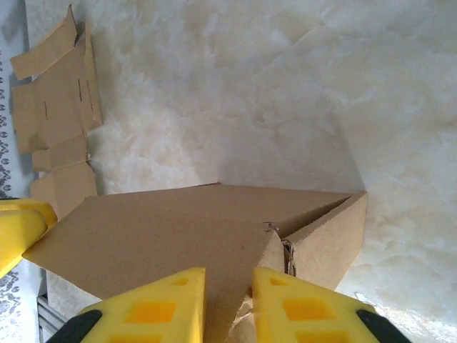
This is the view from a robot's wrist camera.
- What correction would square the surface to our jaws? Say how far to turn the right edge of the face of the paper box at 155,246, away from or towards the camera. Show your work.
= Normal (right, down, forward): (-0.32, -0.80, -0.50)
Line between the fingertips: (1.00, 0.00, 0.00)
Result: Turn it 19° away from the camera
